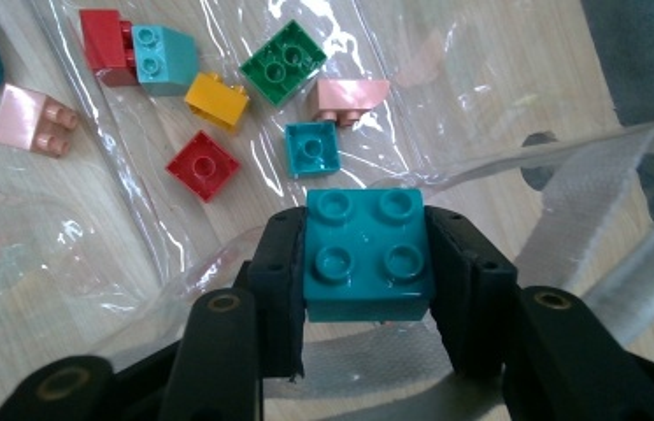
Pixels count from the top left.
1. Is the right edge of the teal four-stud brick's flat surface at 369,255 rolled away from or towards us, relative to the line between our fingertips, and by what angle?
2 degrees towards
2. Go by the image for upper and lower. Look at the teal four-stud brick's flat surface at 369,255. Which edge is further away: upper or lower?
Upper
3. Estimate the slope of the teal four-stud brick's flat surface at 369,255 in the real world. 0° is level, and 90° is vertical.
35 degrees
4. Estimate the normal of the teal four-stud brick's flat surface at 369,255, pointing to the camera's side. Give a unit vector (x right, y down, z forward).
[-0.05, -0.50, -0.86]
